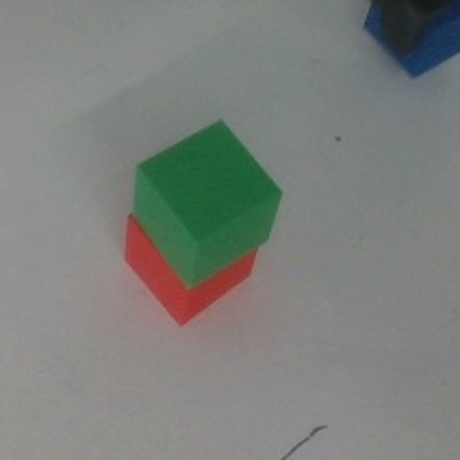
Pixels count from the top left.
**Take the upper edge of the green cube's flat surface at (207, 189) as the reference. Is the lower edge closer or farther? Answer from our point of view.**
closer

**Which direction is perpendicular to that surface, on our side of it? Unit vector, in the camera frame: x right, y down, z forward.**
[0.13, -0.42, -0.90]

